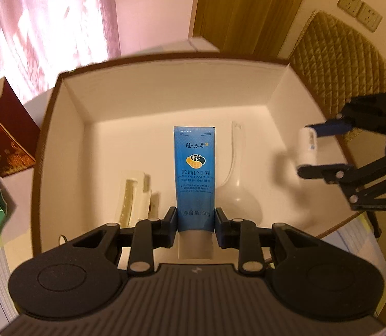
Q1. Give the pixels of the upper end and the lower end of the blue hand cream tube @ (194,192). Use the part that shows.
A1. (193,126) and (196,259)

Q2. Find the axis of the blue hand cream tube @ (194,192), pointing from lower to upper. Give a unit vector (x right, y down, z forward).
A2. [-0.01, -0.98, 0.19]

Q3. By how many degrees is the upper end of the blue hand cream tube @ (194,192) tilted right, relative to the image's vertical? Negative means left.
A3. -1

